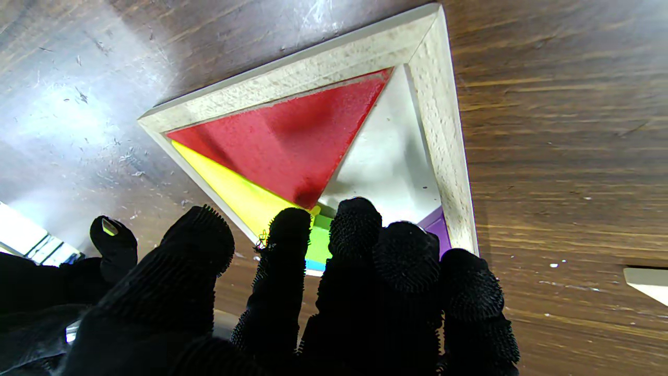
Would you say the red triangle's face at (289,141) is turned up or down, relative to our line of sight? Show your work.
Normal (right, down, forward): [-0.32, 0.72, -0.62]
Result: down

